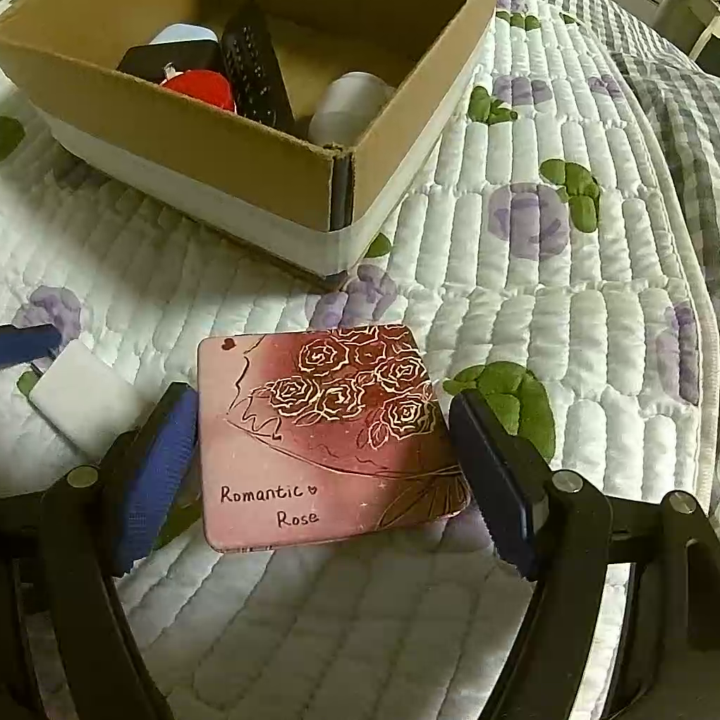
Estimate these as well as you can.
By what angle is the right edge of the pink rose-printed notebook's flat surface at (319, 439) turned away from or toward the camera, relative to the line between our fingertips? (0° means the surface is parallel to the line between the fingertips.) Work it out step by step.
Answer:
Normal (right, down, forward): x=0.14, y=-0.56, z=-0.82
Line between the fingertips: x=1.00, y=0.00, z=0.08
Result: 4° away
